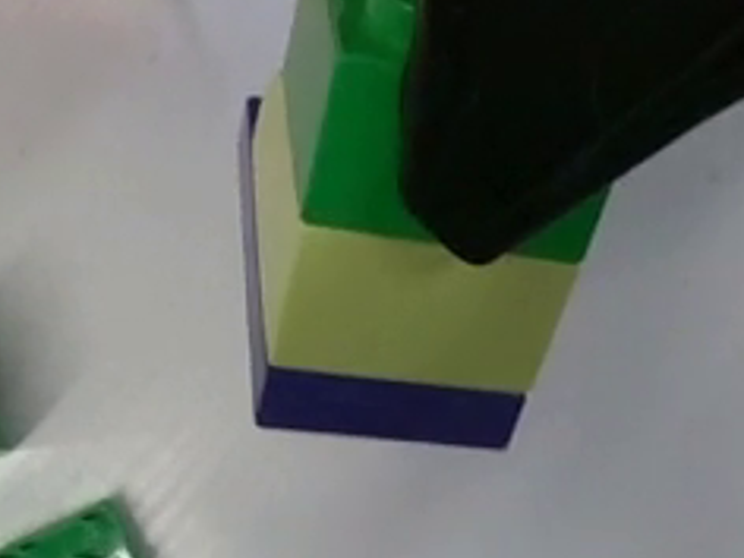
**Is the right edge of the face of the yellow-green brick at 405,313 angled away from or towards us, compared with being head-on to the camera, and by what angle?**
Away from us by 6 deg

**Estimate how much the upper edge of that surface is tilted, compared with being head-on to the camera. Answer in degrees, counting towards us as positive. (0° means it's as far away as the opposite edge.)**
36

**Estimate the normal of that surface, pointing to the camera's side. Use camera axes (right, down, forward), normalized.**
x=0.07, y=0.57, z=-0.82

